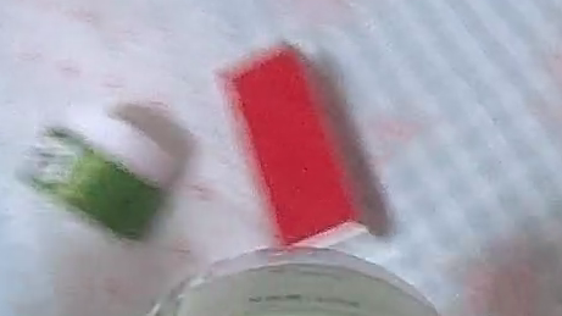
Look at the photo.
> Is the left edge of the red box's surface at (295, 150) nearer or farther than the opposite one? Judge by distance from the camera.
Farther.
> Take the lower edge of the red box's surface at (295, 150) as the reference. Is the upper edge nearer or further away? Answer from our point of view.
Further away.
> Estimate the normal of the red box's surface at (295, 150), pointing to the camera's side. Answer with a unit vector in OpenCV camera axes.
(-0.34, -0.30, -0.89)
